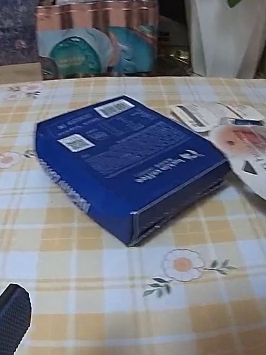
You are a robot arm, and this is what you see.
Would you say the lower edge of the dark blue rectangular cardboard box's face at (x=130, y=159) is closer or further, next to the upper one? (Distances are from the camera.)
closer
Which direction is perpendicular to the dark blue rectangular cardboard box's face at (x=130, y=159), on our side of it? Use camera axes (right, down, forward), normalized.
x=-0.01, y=-0.79, z=-0.61
